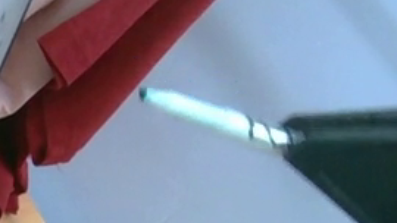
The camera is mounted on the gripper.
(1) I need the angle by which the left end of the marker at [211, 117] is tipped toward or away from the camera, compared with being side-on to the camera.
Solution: Toward by 21 deg
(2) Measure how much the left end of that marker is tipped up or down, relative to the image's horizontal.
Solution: Up by 20 deg
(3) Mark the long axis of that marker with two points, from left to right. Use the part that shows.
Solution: [139, 91] and [292, 146]
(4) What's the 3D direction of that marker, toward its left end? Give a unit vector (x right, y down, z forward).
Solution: [-0.86, -0.38, -0.34]
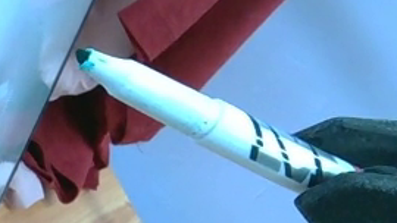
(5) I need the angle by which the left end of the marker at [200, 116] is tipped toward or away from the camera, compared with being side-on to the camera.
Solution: Toward by 28 deg
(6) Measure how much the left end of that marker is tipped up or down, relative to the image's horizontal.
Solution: Up by 26 deg
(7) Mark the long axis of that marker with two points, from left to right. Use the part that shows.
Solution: [75, 54] and [343, 187]
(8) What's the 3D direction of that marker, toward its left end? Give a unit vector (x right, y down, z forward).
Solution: [-0.78, -0.44, -0.44]
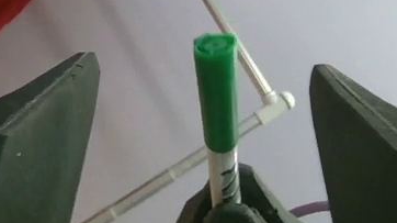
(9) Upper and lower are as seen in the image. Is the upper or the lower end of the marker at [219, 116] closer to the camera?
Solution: Upper
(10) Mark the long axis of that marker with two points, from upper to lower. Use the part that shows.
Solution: [213, 34] and [226, 205]
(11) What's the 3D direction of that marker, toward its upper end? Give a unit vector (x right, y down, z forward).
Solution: [-0.08, -0.68, -0.73]
